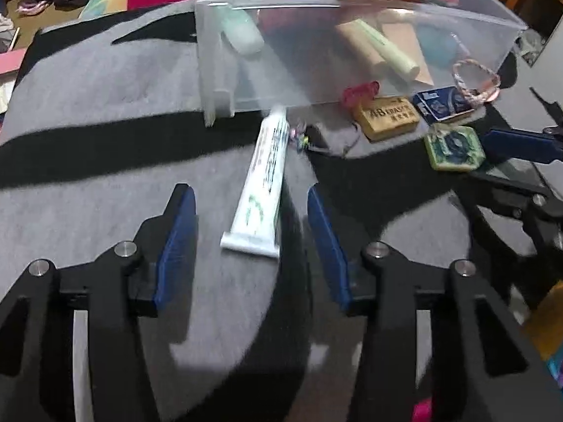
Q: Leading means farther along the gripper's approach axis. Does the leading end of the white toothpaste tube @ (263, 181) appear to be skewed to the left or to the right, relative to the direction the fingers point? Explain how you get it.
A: Ends: upper (278, 107); lower (247, 254)
Axis, lower to upper (right, down, forward): (0.15, -0.90, 0.41)
Fingers: (-0.10, -0.55, 0.83)
Result: Right
